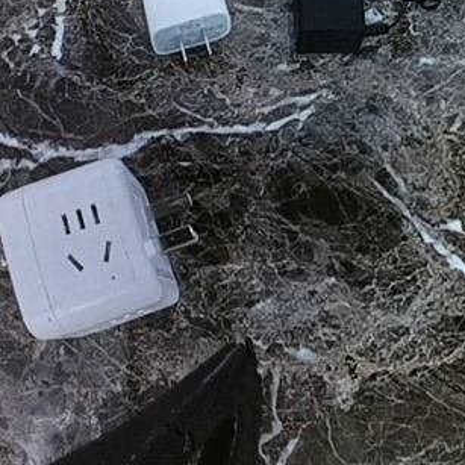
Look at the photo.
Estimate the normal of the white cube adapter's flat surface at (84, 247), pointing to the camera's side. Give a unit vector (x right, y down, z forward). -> [-0.02, -0.13, -0.99]
